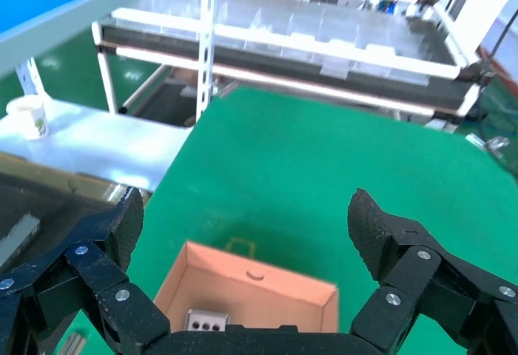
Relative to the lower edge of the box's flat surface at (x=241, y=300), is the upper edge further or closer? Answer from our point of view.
further
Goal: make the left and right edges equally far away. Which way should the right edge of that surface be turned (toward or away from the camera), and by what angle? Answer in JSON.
{"turn": "toward", "degrees": 5}
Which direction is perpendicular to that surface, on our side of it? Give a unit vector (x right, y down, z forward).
[0.12, -0.71, -0.70]
